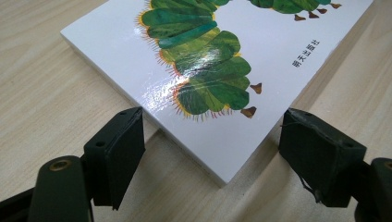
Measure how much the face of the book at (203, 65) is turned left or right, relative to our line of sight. right by 4 deg
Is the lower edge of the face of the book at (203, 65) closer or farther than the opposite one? closer
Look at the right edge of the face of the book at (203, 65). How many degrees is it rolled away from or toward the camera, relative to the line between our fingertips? away by 2 deg
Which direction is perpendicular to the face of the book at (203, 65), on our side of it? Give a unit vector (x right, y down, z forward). [0.03, -0.39, -0.92]
